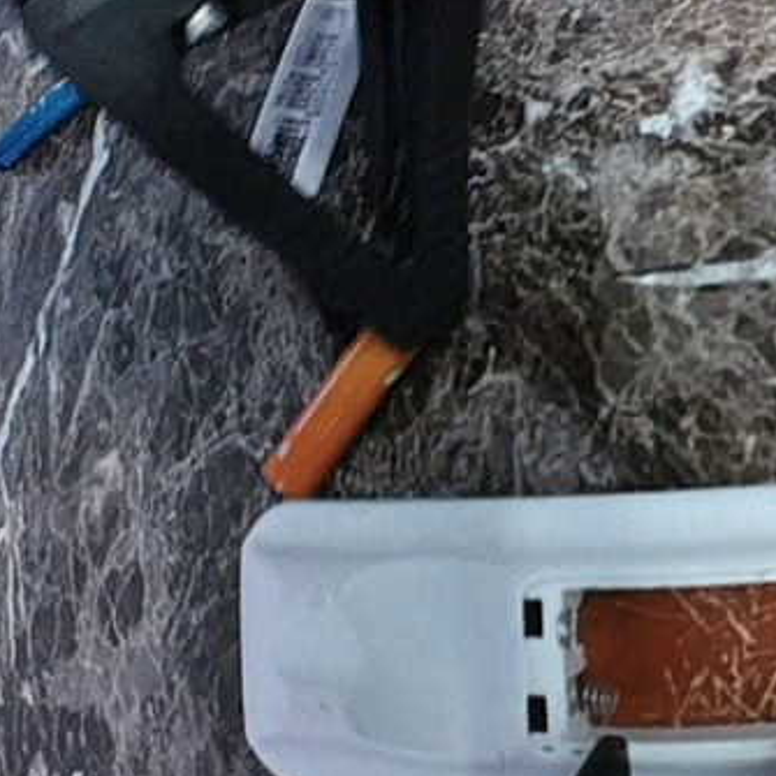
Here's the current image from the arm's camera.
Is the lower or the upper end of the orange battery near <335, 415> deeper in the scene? lower
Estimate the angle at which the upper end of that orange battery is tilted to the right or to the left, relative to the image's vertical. 36° right
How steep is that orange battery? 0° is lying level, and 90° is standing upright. 1°
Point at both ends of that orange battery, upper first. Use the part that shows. <393, 338> and <280, 494>
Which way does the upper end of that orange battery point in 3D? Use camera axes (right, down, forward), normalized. x=0.61, y=-0.79, z=-0.12
